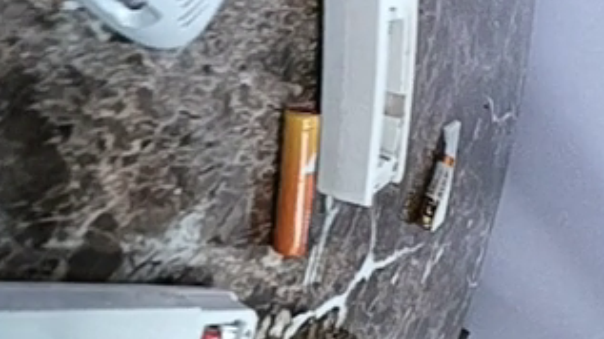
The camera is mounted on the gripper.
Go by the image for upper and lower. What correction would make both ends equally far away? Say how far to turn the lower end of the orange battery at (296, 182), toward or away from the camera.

turn it toward the camera by 18 degrees

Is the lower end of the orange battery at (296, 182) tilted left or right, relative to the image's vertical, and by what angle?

left by 6 degrees

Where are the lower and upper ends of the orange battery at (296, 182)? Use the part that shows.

(287, 255) and (302, 109)

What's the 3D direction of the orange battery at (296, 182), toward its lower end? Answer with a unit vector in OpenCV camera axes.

x=-0.11, y=0.95, z=0.29

